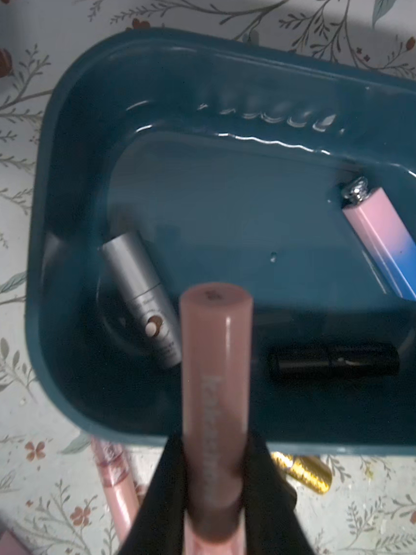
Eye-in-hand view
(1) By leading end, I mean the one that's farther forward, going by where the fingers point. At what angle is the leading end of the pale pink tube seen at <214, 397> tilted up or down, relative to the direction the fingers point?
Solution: 72 degrees up
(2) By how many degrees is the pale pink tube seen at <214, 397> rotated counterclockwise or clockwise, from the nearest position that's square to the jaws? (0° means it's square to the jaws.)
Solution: 1 degree clockwise
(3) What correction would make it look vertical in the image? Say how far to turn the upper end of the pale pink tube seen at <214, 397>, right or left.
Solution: Turn it 1 degree left
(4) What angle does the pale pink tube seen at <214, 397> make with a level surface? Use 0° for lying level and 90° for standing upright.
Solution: 4 degrees
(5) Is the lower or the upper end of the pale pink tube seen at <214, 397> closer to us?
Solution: The upper end
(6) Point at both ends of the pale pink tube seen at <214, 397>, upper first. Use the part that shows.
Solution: <215, 283> and <213, 543>
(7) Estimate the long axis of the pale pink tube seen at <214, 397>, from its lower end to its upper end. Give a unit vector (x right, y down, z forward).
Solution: x=0.01, y=-0.98, z=-0.19
